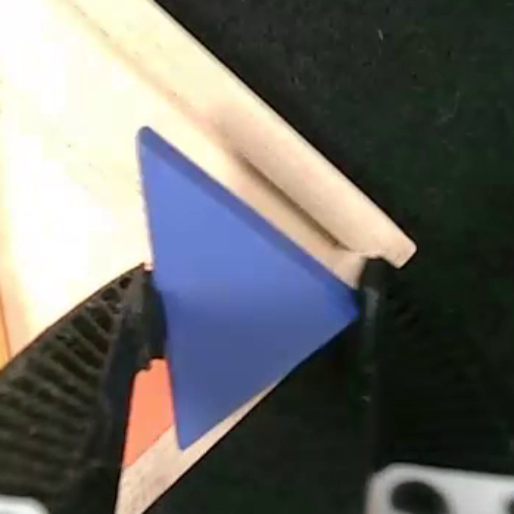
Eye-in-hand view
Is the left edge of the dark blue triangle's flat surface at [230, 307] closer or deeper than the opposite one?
Deeper.

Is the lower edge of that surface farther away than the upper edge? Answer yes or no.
Yes.

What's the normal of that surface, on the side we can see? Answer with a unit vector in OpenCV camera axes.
x=-0.13, y=0.43, z=-0.90

